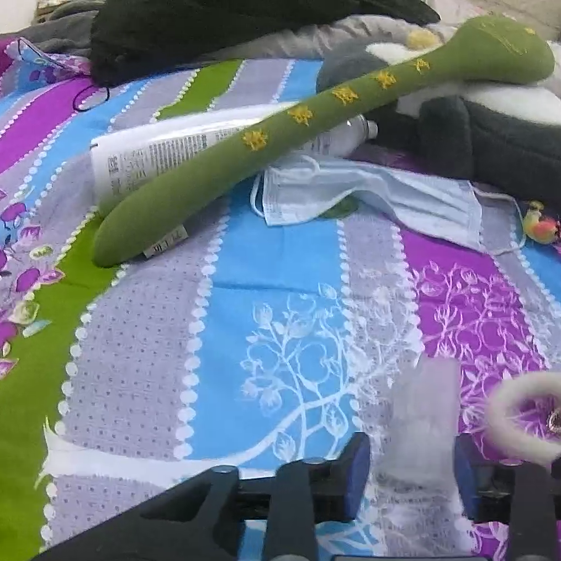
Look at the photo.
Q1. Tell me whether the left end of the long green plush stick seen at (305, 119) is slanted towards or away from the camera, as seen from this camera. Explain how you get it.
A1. Ends: left (94, 263); right (544, 33)
Axis, right to left (right, down, forward): x=-0.79, y=0.59, z=-0.19
Result: towards the camera

